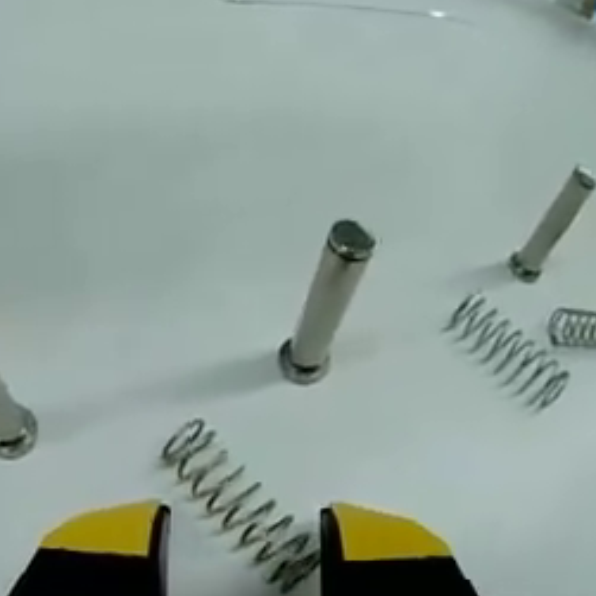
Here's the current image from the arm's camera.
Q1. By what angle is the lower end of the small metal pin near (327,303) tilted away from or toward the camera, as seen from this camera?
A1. 51° away from the camera

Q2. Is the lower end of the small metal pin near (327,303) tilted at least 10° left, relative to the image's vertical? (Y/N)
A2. Y

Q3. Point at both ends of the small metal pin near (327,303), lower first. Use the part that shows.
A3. (294,382) and (358,223)

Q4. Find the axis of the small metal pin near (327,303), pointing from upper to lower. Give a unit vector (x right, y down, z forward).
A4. [-0.20, 0.62, 0.76]

